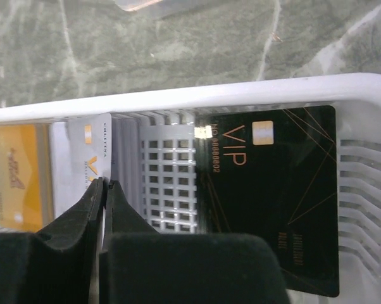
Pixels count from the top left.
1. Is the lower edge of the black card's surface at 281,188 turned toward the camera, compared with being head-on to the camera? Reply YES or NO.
NO
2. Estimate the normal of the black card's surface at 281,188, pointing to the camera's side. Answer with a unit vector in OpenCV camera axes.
[-0.27, 0.12, -0.95]
